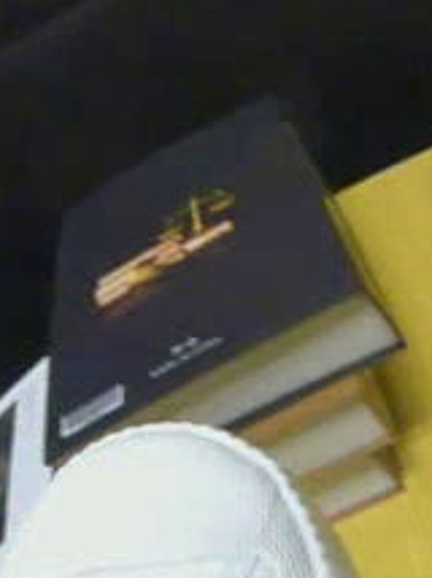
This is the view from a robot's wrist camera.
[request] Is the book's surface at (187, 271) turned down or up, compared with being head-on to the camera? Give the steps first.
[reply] Normal (right, down, forward): x=-0.55, y=-0.68, z=-0.49
Result: Up
